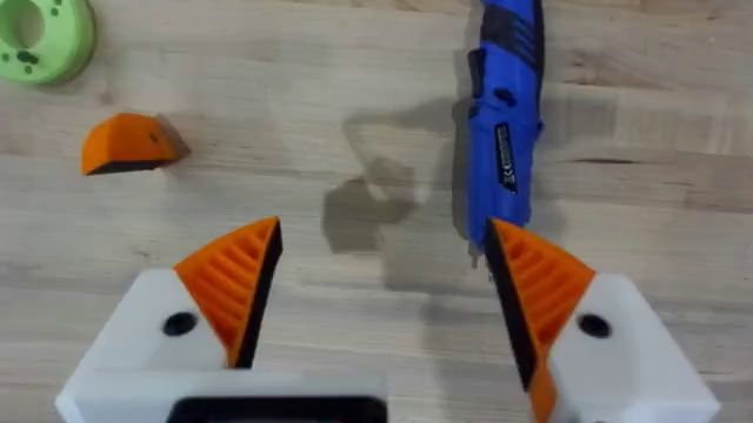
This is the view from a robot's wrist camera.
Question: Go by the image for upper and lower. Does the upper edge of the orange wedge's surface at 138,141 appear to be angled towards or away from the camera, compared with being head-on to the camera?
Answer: Away.

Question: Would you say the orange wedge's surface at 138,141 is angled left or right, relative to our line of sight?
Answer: Right.

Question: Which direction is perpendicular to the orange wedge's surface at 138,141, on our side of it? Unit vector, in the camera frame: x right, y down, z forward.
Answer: x=0.88, y=-0.45, z=-0.12

